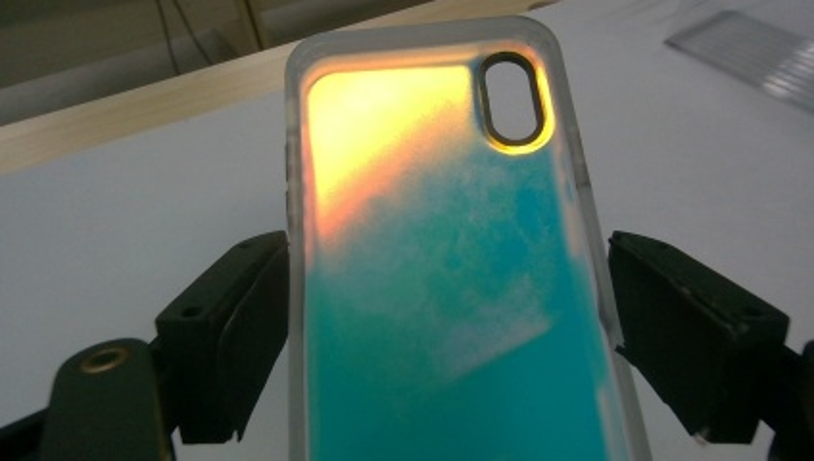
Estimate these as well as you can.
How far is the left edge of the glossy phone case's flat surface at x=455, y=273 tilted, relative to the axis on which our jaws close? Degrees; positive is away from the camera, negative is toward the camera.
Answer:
1
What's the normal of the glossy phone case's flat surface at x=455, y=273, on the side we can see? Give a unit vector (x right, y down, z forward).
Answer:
(-0.01, -0.23, -0.97)
